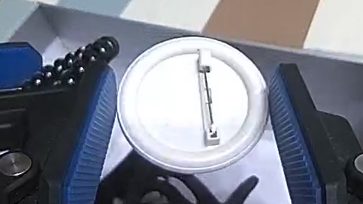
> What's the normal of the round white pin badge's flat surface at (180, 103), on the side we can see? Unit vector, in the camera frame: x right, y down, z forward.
[-0.03, -0.34, -0.94]
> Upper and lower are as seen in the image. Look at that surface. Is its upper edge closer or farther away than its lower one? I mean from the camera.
farther away
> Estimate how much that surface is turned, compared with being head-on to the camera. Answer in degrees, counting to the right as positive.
-2
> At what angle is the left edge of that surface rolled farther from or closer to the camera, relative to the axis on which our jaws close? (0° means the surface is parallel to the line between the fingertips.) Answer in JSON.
{"direction": "none", "degrees": 0}
